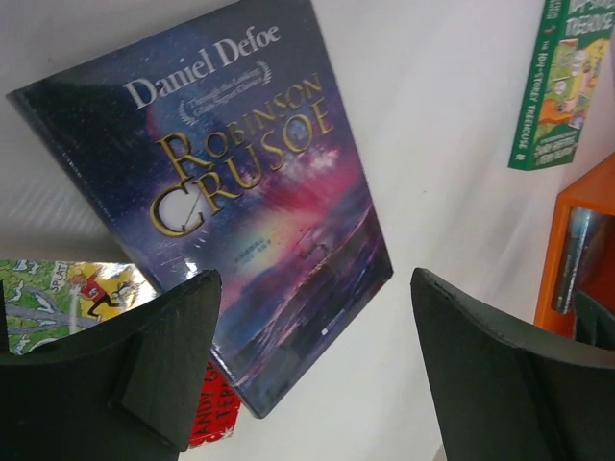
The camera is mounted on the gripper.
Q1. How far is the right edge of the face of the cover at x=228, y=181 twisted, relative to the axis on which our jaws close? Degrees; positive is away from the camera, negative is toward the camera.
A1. 41

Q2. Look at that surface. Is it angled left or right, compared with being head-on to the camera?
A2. right

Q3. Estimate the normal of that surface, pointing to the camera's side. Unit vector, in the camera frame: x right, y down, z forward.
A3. [0.63, 0.19, -0.75]

